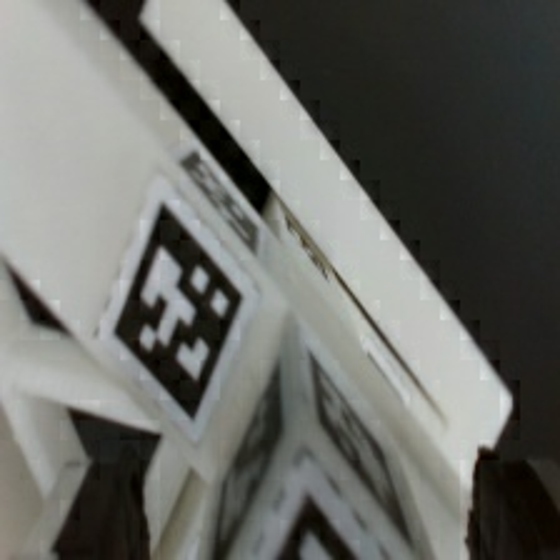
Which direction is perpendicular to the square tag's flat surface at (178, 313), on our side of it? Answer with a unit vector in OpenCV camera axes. [0.04, 0.24, -0.97]
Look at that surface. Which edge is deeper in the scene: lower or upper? lower
